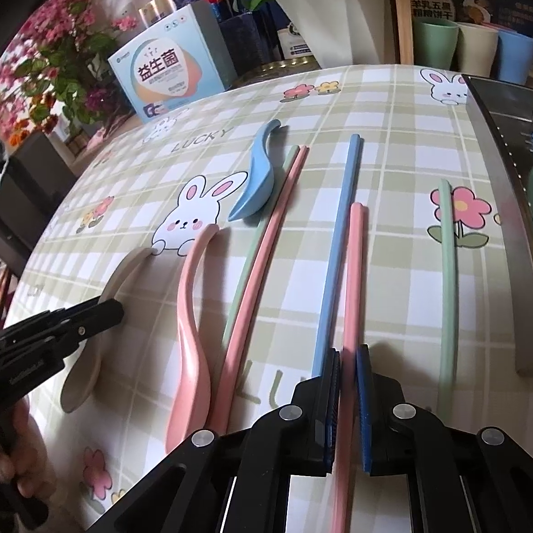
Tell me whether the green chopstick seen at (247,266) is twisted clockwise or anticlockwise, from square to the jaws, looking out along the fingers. Clockwise.
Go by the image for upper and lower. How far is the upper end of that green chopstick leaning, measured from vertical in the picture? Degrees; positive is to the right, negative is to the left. 18
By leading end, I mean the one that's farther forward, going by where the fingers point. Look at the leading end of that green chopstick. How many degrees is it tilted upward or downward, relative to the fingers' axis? 49° up.
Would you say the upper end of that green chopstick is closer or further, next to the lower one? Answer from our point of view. Further.
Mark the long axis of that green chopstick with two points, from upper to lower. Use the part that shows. (295,144) and (213,392)
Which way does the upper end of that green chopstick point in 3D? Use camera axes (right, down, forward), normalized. x=0.26, y=-0.85, z=0.46
